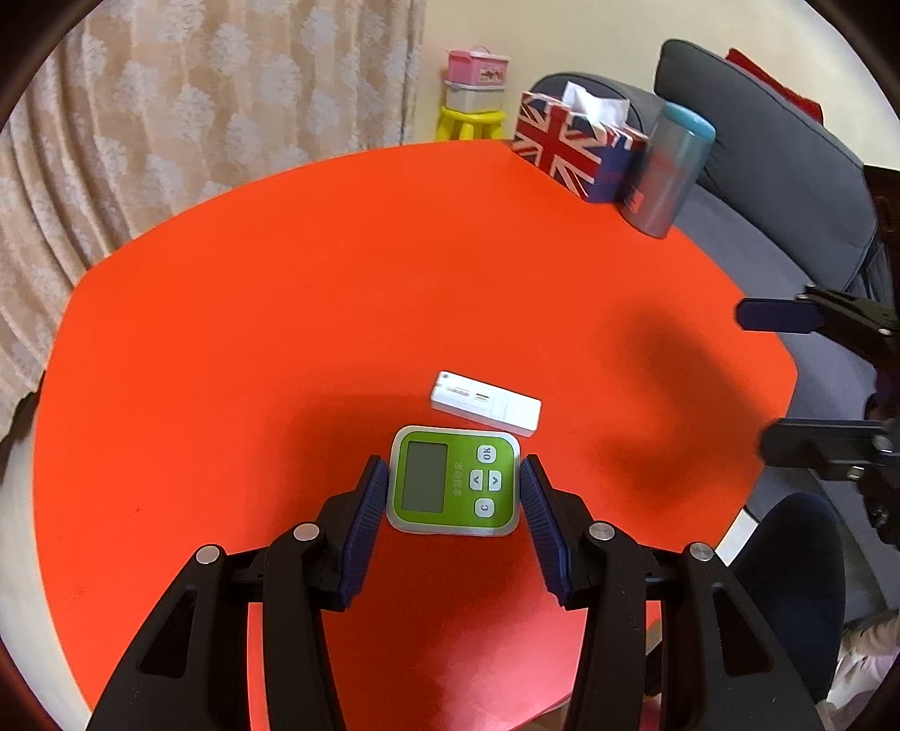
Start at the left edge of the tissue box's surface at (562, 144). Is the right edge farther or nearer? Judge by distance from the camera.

Nearer.

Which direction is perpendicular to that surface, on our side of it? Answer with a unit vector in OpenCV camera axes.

x=-0.89, y=0.33, z=-0.31

